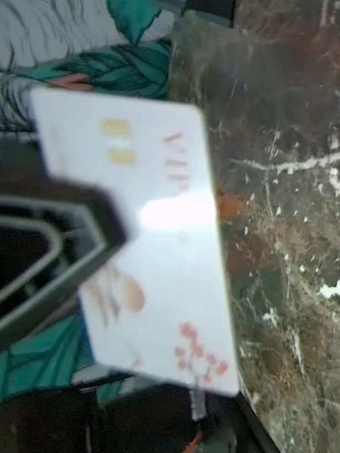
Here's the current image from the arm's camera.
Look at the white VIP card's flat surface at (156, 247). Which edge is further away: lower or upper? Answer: Lower
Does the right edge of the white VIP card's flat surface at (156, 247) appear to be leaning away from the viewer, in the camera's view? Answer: Nope
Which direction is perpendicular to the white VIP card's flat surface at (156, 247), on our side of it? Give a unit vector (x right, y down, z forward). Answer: [-0.74, 0.37, -0.56]
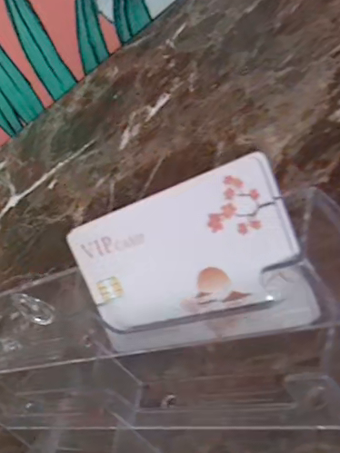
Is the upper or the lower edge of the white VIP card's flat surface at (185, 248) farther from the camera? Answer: Lower
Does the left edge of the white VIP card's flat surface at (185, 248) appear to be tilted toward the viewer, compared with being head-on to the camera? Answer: Nope
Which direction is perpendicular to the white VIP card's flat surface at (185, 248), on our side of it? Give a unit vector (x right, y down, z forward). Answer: [-0.53, 0.38, -0.76]
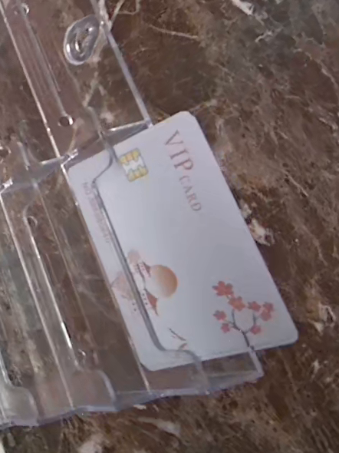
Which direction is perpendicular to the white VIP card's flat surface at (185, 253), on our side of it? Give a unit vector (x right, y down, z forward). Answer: [-0.27, 0.03, -0.96]
